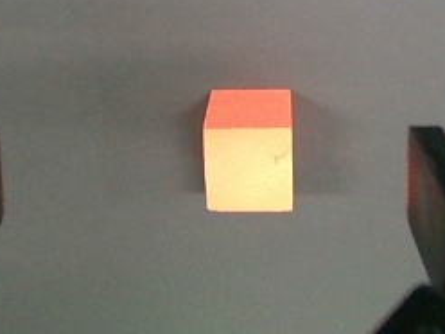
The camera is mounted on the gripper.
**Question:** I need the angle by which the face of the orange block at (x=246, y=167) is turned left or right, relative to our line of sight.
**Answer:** left by 1°

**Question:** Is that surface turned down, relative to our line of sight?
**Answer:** yes

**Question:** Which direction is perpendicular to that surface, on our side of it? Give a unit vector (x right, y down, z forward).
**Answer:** x=-0.04, y=0.48, z=-0.88

